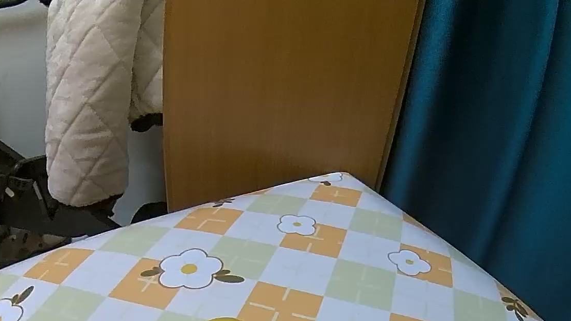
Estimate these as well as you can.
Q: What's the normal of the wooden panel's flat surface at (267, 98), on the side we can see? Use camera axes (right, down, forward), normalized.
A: x=0.02, y=0.38, z=-0.92
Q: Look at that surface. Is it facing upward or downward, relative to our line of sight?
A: Down.
